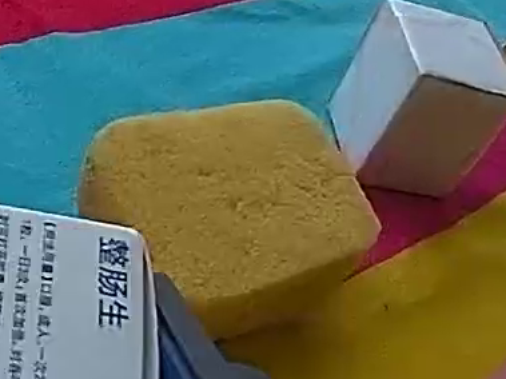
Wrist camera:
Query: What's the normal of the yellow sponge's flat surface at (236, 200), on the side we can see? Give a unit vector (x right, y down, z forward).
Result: (0.42, -0.57, -0.70)
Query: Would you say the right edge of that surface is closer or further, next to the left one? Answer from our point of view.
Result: Further.
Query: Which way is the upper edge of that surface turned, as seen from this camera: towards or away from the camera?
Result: Away from the camera.
